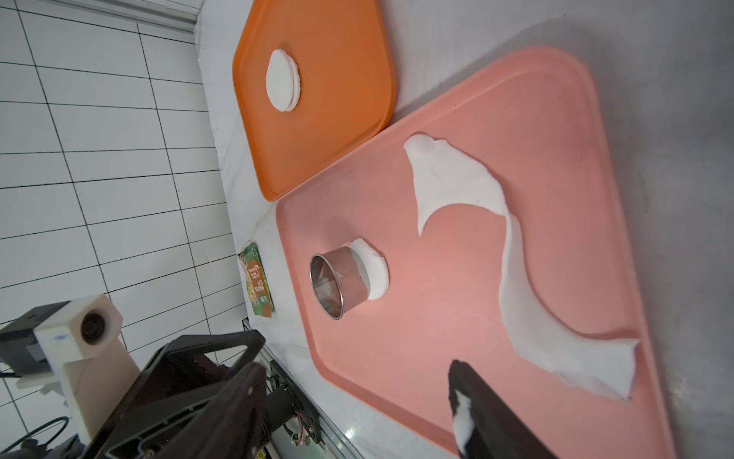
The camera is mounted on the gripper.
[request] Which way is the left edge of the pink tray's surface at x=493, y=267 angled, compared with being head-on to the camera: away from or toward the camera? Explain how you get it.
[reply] Normal (right, down, forward): [-0.73, 0.21, -0.65]
Result: Away.
